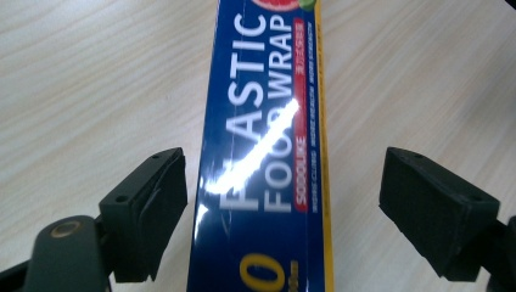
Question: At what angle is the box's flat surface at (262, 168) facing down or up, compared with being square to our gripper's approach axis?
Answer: Up by 35°

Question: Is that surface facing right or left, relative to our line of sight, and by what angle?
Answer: Right by 6°

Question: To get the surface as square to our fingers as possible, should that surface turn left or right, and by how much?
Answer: Turn it left by 7°

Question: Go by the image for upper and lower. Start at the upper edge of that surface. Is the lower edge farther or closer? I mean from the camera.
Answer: Closer

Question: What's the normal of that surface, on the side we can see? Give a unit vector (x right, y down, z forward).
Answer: (0.10, -0.30, -0.95)

